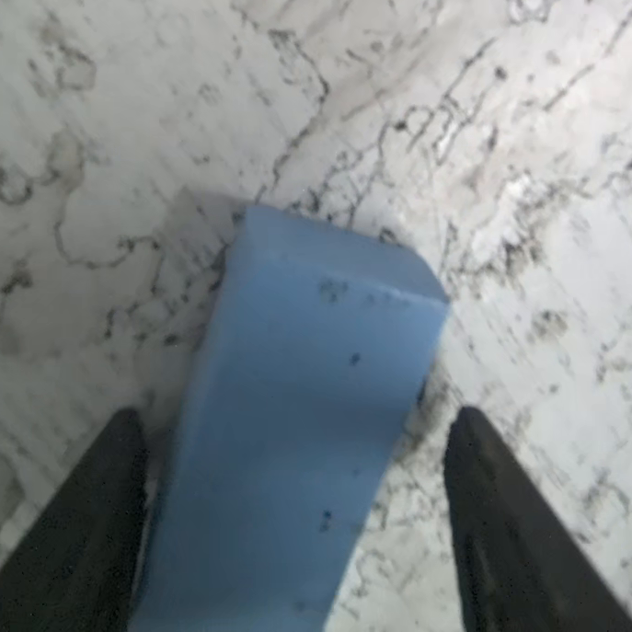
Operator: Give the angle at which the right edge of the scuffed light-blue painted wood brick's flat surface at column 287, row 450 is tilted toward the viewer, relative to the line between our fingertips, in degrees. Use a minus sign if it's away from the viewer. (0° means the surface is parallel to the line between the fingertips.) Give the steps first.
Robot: Normal (right, down, forward): (0.15, 0.53, -0.84)
Line between the fingertips: (1.00, -0.01, 0.04)
Result: -6
